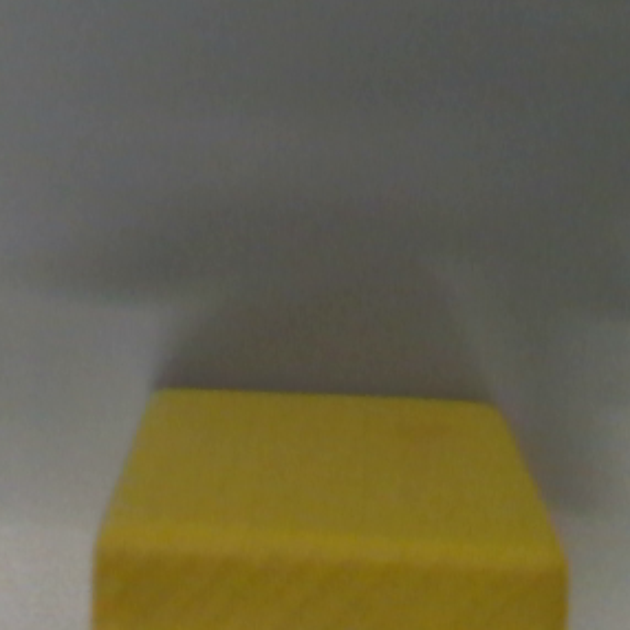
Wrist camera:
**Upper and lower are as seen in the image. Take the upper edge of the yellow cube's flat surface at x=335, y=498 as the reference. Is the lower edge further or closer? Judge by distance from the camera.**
Closer.

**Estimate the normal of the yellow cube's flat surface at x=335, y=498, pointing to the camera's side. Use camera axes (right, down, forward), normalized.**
x=0.06, y=-0.96, z=-0.26

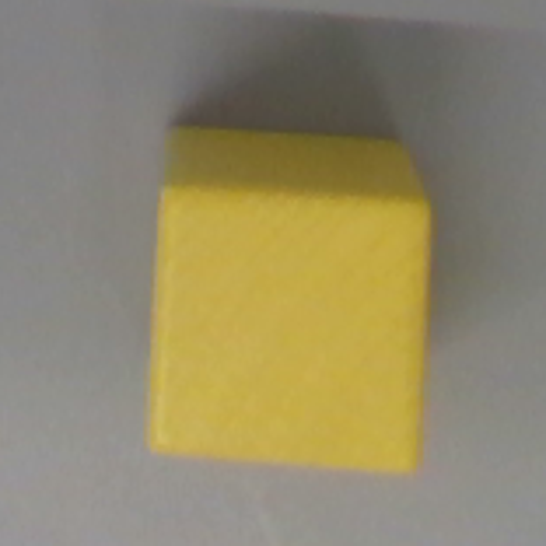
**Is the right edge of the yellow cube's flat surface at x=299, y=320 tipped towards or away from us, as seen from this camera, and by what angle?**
Away from us by 3 degrees.

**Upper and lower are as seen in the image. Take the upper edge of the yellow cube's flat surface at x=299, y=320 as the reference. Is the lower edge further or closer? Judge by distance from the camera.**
Further.

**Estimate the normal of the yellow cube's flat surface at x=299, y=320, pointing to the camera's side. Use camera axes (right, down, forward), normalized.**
x=0.04, y=0.27, z=-0.96

